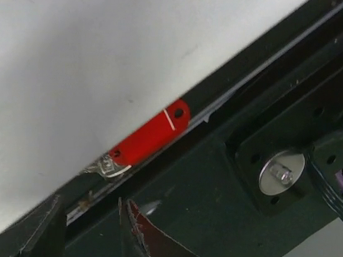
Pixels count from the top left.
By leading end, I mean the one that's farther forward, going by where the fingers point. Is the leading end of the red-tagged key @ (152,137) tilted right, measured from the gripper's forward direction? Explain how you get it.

Ends: right (190,109); left (115,163)
Axis, left to right (right, down, forward): (0.80, -0.57, 0.18)
Fingers: (-0.12, -0.70, 0.71)
Result: Yes

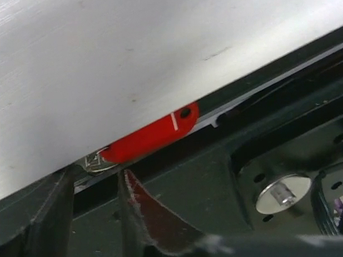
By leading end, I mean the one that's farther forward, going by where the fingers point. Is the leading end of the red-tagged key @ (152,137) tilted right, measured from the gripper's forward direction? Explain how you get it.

Ends: right (202,114); left (103,160)
Axis, left to right (right, down, forward): (0.90, -0.42, 0.14)
Fingers: (-0.11, -0.76, 0.64)
Result: Yes

